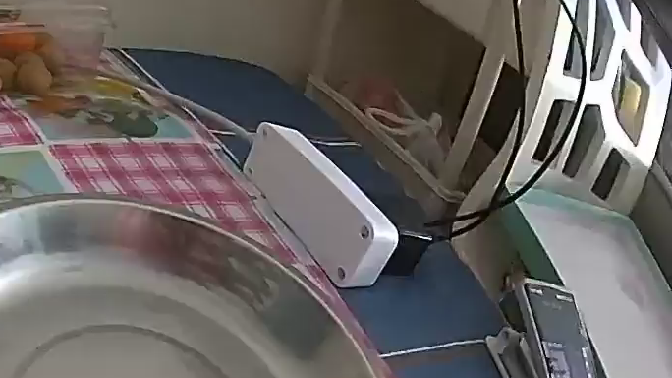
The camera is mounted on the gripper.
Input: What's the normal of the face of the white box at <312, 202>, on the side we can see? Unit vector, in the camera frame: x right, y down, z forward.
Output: x=-0.60, y=-0.09, z=-0.79
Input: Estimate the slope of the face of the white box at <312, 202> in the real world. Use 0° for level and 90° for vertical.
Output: 82 degrees
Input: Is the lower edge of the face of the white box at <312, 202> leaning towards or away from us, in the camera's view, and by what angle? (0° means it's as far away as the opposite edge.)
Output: towards by 5 degrees
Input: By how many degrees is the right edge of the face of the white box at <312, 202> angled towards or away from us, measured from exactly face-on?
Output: towards by 39 degrees
